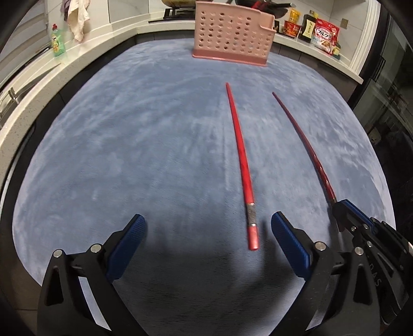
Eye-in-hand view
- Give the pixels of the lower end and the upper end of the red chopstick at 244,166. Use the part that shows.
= 254,250 and 226,82
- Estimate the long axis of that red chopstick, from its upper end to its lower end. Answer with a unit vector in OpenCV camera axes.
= (0.02, 0.85, -0.52)
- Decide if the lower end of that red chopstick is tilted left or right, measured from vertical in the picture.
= Right.
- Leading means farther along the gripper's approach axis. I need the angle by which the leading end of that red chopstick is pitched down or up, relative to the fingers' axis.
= 43 degrees up.
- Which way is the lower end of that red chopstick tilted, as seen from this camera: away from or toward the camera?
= Toward the camera.
